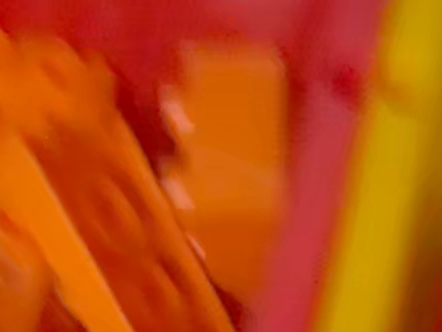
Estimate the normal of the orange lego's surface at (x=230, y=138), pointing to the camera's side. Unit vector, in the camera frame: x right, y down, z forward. x=-0.23, y=-0.58, z=-0.78
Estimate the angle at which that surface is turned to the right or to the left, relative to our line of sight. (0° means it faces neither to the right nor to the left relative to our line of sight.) To the left by 16 degrees.
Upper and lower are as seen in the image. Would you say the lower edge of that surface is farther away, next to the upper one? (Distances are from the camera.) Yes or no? No.
